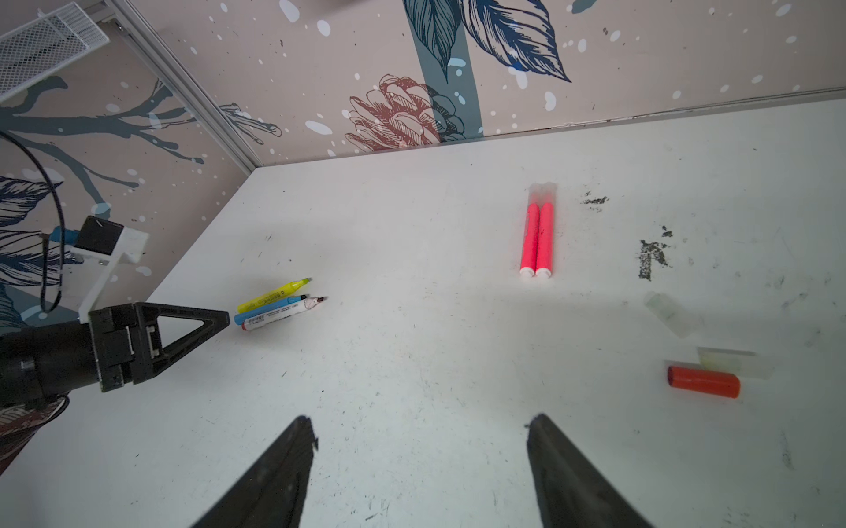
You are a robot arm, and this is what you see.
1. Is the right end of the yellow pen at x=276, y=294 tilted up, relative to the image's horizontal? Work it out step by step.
Ends: right x=311, y=279; left x=237, y=311
Result: Yes
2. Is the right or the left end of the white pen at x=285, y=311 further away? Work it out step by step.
Ends: left x=241, y=326; right x=325, y=298
Axis, right to left (right, down, forward): [-0.95, 0.30, 0.10]
Result: Left
